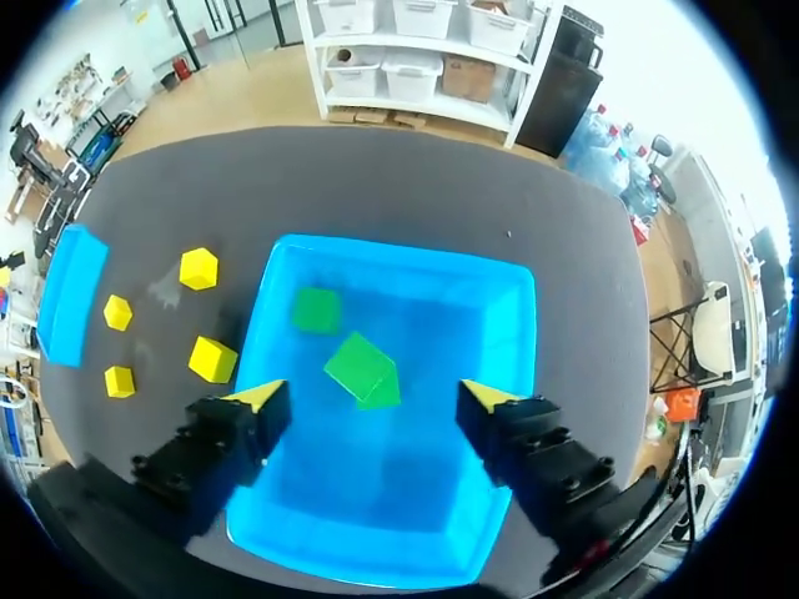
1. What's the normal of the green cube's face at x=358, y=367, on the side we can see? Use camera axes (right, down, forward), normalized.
(0.00, -0.29, -0.96)
